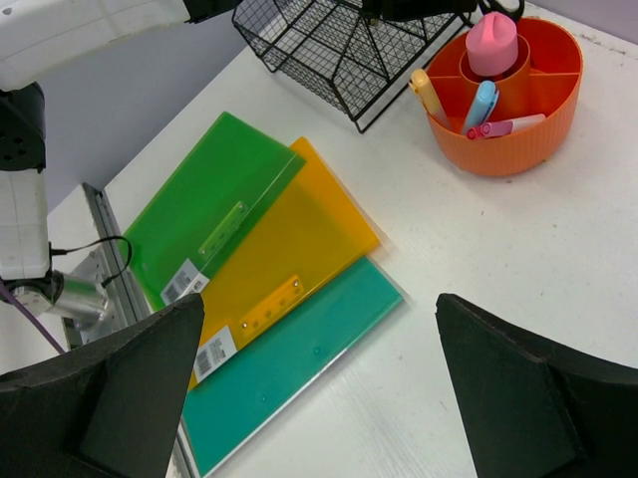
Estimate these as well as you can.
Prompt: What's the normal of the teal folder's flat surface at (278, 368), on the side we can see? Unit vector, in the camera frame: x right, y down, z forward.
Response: [-0.45, -0.40, -0.80]

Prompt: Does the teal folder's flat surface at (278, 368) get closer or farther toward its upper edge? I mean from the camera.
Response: farther

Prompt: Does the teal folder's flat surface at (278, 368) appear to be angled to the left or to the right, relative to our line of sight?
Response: left

